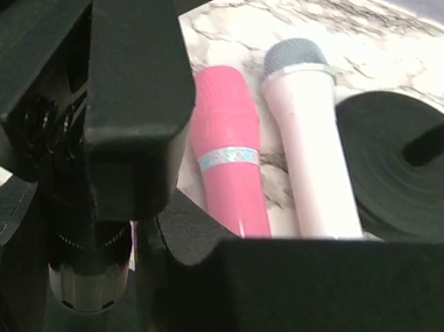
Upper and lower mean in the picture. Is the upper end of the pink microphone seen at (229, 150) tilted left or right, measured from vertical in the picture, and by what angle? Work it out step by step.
Ends: upper (221, 65); lower (236, 239)
Result: left by 5 deg
